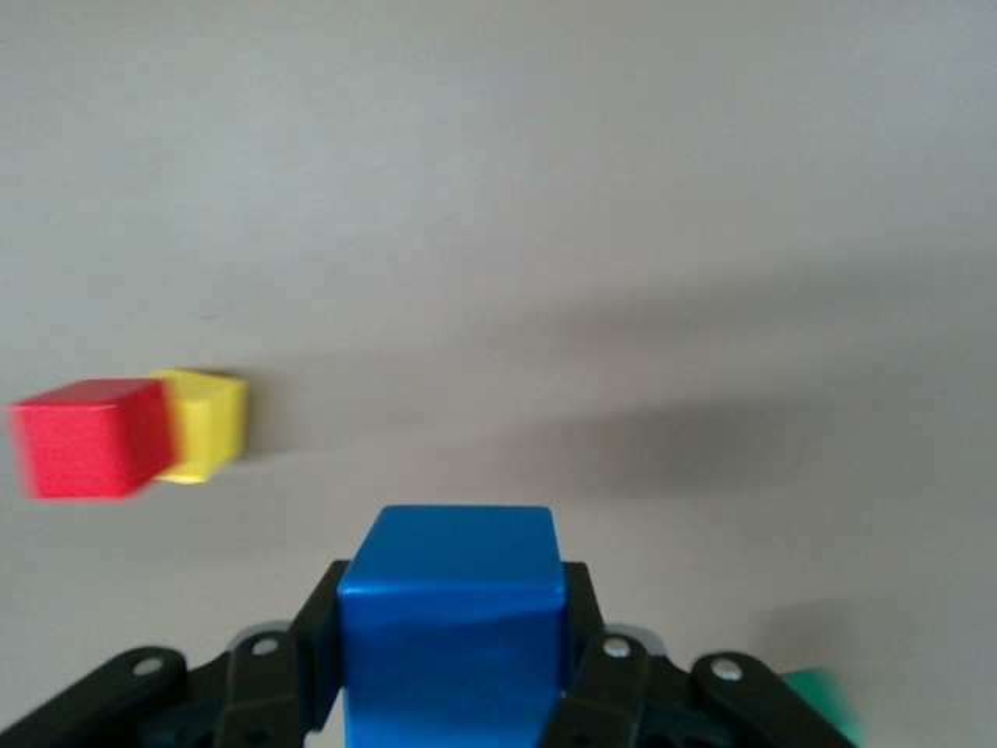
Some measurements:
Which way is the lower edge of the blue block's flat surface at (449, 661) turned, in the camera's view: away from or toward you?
away
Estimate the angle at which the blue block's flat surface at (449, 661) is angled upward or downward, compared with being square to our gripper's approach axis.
down by 2 degrees
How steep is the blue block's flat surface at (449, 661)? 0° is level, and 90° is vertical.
6 degrees
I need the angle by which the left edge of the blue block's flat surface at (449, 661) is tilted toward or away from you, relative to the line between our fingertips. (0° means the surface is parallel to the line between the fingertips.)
0 degrees
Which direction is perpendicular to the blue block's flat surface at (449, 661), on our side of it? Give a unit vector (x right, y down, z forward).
(0.00, 0.15, -0.99)
